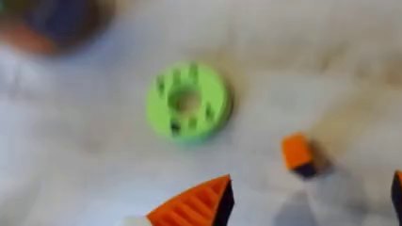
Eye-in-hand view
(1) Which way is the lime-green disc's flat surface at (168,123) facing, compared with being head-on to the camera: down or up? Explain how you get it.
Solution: Normal (right, down, forward): [-0.39, -0.33, -0.86]
Result: Up.
